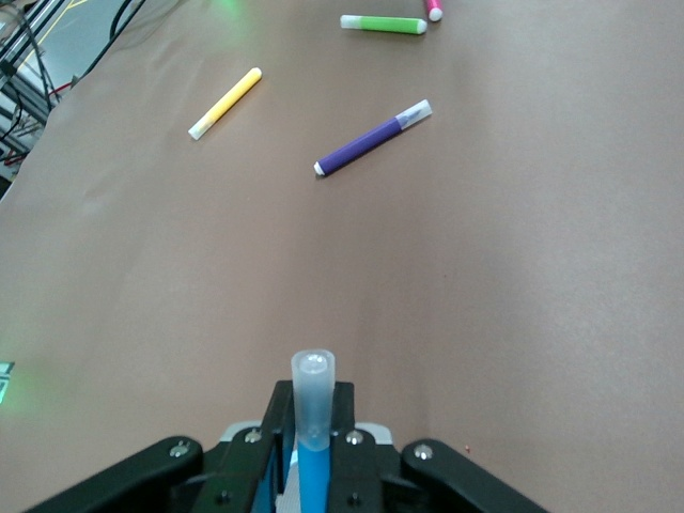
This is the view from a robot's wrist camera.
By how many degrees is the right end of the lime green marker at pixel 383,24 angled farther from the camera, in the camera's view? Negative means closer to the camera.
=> -37
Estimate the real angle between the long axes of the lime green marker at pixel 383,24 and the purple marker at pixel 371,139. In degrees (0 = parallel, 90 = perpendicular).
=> 60 deg.
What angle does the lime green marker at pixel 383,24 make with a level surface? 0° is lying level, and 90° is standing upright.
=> 0 deg.
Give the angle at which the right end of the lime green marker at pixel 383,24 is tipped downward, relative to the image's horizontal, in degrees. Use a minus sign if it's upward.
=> 4
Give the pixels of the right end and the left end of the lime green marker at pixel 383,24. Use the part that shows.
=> 426,26 and 340,21
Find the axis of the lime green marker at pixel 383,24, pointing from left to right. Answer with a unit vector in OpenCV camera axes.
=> [0.74, 0.37, -0.56]
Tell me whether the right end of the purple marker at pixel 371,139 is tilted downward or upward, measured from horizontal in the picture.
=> Up.
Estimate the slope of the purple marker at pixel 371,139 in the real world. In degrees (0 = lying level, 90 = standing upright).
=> 1 deg.
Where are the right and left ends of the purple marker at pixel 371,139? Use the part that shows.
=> 429,105 and 316,171
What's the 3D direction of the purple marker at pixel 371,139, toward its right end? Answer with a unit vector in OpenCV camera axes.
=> [0.87, -0.49, -0.07]
